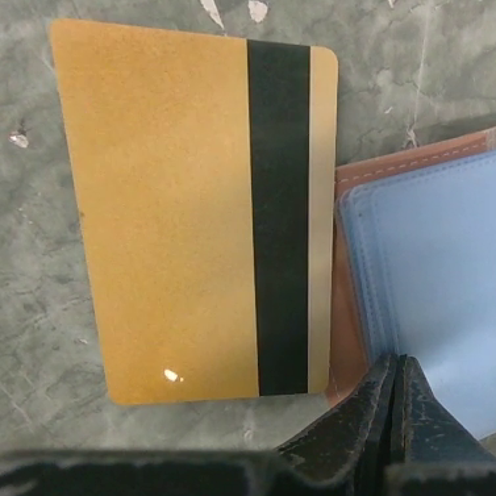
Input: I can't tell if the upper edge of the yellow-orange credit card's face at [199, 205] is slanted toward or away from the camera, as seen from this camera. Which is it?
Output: toward
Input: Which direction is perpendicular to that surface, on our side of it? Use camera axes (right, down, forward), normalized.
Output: x=-0.06, y=0.29, z=-0.96
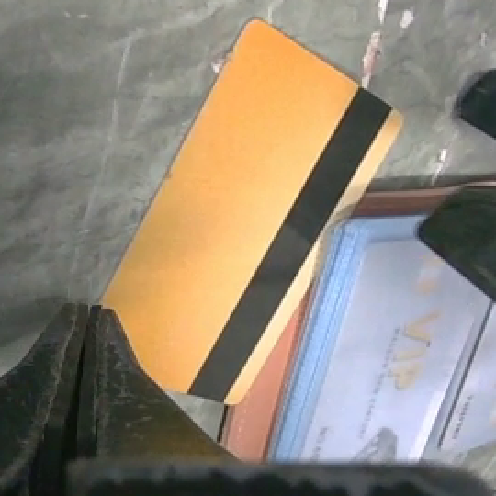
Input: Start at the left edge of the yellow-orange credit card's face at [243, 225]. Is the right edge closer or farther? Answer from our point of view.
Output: farther
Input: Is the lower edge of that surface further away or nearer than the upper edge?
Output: further away
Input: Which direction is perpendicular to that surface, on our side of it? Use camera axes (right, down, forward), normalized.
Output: x=0.55, y=0.41, z=-0.73
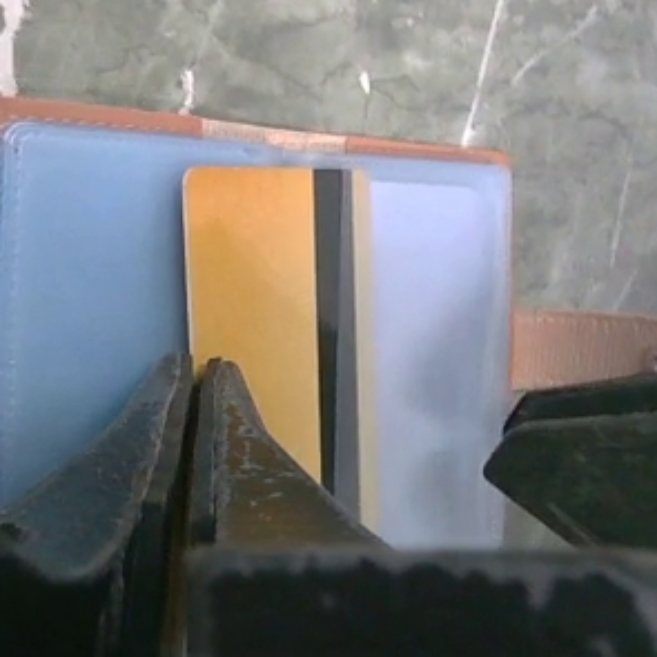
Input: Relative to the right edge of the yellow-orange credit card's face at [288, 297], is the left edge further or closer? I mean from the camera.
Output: closer
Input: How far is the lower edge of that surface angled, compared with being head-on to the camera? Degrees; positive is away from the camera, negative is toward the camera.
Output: 4
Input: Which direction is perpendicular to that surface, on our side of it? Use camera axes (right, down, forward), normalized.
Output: x=0.74, y=0.07, z=-0.67
